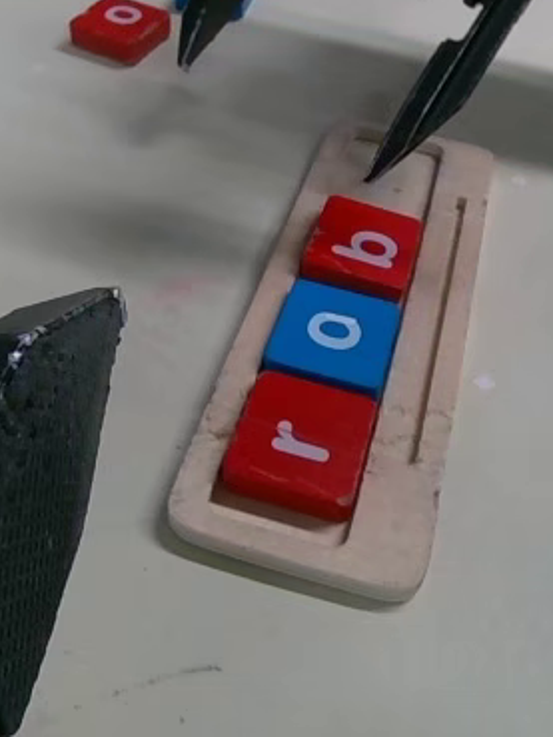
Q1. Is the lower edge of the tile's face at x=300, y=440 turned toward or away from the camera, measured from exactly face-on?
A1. toward

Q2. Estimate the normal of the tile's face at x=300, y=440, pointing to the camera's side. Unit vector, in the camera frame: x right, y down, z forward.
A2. (0.09, -0.61, -0.78)

